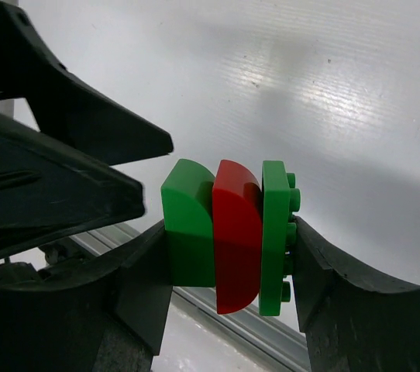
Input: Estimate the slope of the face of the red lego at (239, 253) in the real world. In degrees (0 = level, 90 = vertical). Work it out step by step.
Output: Normal (right, down, forward): x=-0.14, y=0.42, z=-0.90
Up: x=-0.55, y=0.18, z=-0.82
Result: 28 deg
